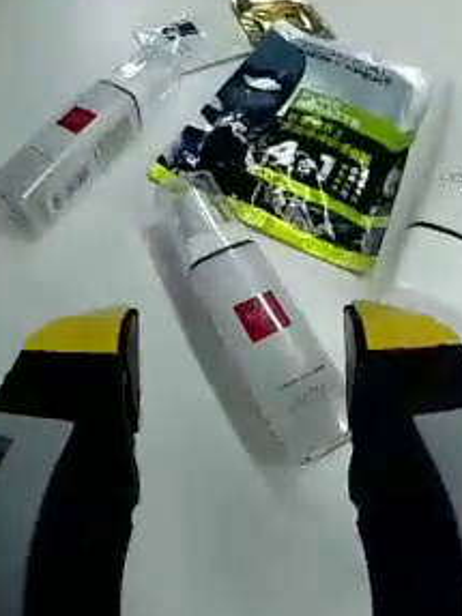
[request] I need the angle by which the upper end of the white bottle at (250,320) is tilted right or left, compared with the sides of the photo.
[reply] left by 31 deg
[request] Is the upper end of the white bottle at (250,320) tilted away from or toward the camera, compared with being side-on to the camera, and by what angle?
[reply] away from the camera by 22 deg
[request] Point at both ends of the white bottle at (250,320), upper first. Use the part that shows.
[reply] (173,184) and (333,450)
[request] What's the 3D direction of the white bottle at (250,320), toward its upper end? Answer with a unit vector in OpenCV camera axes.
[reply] [-0.45, -0.81, 0.38]
